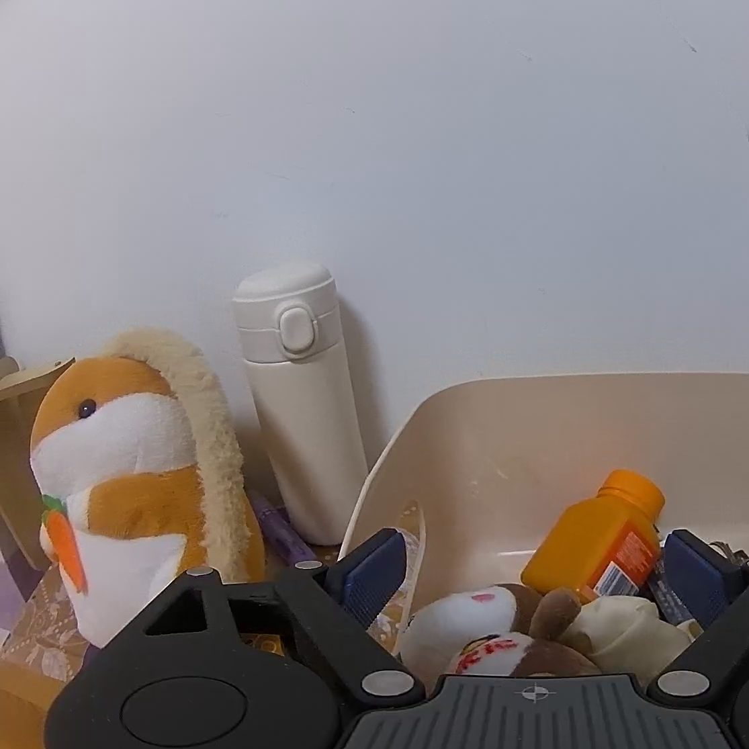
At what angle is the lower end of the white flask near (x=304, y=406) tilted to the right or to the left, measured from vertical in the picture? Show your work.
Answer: Ends: lower (x=337, y=543); upper (x=282, y=267)
Result: right by 11 deg
